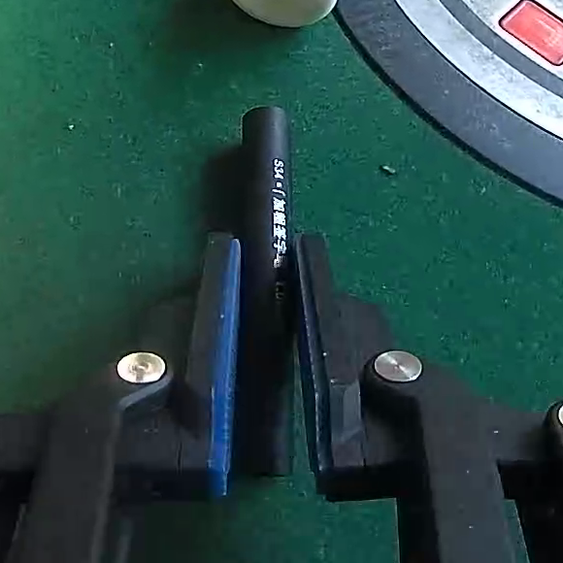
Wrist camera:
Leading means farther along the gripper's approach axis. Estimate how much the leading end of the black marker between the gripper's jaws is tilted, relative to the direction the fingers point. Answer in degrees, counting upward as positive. 37
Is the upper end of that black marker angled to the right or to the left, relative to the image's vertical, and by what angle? 1 degree right.
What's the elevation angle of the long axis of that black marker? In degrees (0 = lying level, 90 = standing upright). 1 degree.
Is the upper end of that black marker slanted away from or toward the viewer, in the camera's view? Away.
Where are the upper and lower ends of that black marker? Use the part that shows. [266, 106] and [262, 475]
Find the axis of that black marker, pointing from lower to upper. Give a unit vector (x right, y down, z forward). x=-0.01, y=-0.93, z=0.36
